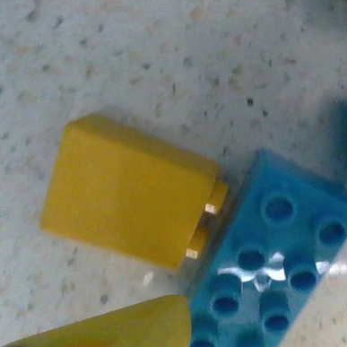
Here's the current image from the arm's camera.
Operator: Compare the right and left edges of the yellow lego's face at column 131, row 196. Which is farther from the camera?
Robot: The left edge
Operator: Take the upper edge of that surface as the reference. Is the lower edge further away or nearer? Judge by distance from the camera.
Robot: Further away
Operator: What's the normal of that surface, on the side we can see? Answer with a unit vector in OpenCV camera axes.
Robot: (-0.18, 0.28, -0.94)
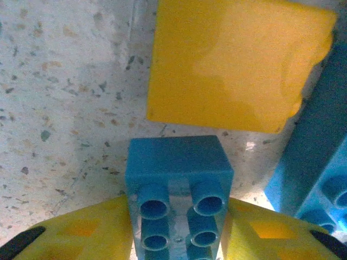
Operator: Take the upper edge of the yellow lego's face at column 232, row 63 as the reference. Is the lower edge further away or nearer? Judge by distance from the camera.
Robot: Further away
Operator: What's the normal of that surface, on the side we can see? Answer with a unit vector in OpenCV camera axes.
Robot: (0.08, 0.52, -0.85)
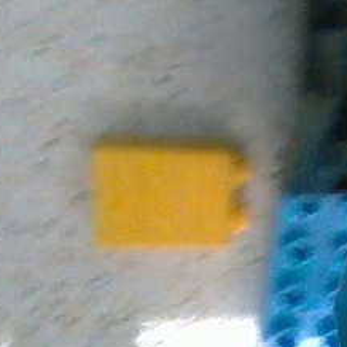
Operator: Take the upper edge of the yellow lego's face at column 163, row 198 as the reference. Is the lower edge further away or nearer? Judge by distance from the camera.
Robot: Further away
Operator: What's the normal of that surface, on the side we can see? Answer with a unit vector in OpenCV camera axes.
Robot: (-0.07, 0.31, -0.95)
